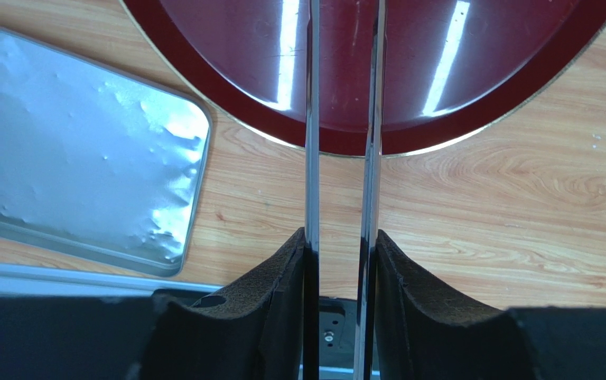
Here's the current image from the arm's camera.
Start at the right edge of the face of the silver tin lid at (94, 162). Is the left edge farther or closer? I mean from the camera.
farther

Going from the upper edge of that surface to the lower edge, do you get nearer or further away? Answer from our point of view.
further away

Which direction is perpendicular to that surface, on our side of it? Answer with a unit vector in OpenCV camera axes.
x=-0.10, y=0.53, z=-0.84

